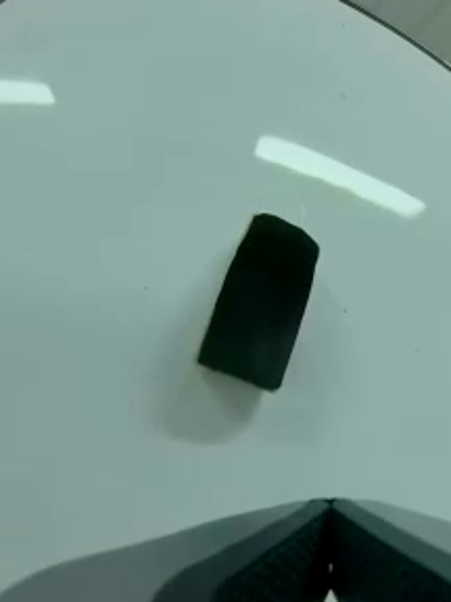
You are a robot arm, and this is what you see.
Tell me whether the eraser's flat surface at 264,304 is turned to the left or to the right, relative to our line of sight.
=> Right.
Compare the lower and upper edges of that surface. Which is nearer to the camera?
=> Lower.
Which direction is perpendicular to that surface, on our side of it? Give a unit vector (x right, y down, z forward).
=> (0.08, -0.16, -0.98)
